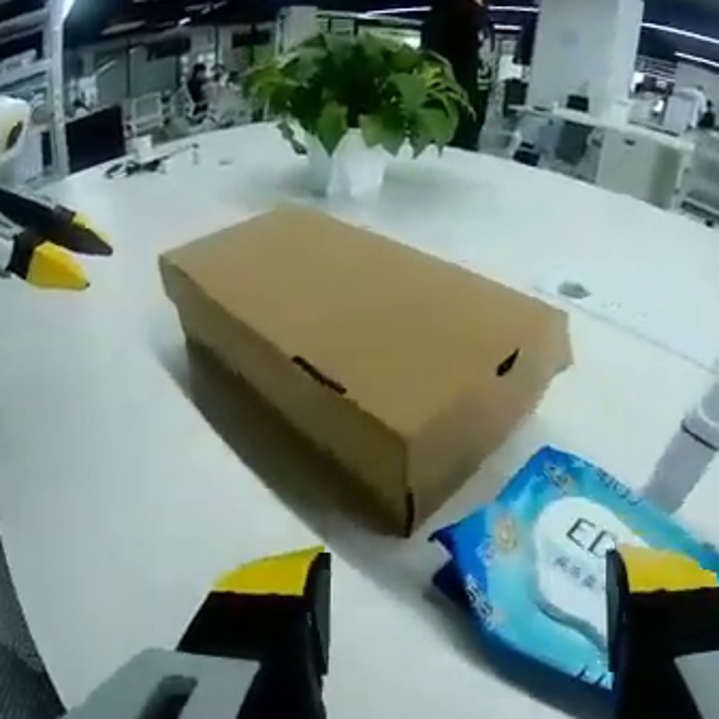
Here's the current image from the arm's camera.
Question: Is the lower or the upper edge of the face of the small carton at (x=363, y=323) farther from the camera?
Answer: upper

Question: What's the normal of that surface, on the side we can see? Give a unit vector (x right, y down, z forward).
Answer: x=-0.06, y=-0.78, z=-0.63

